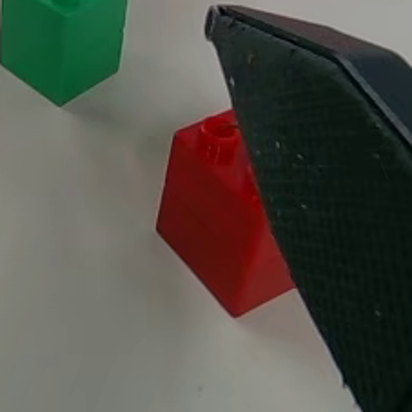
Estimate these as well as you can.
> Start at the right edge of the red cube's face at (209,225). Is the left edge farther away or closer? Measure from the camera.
farther away
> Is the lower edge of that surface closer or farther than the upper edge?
farther
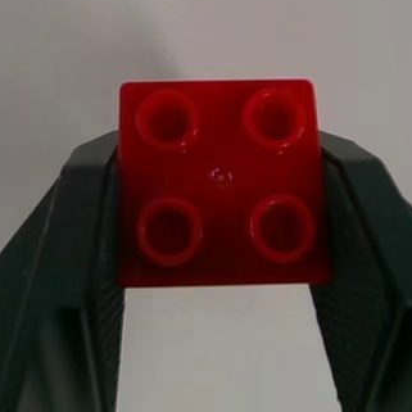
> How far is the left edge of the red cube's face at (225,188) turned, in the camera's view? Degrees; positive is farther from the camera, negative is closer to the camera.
-4
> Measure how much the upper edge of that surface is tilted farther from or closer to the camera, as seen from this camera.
farther by 3 degrees
